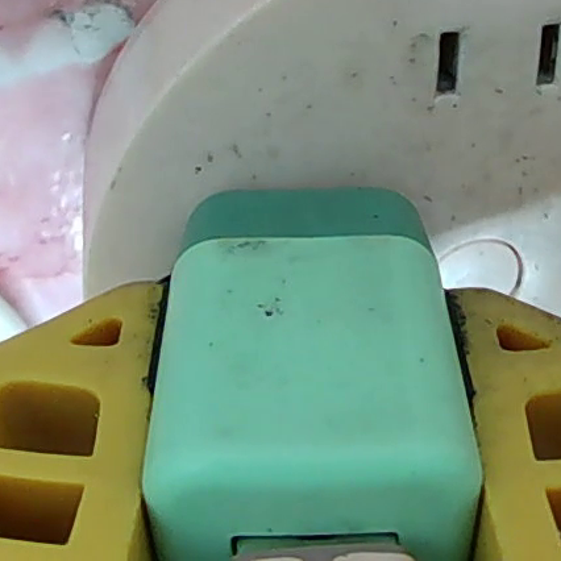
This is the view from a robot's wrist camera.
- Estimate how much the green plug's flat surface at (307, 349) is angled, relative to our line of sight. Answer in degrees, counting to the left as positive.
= 2
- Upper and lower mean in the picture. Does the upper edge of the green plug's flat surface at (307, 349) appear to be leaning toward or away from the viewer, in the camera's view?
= away
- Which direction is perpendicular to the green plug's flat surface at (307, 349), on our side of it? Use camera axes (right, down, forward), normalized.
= (-0.03, -0.80, -0.60)
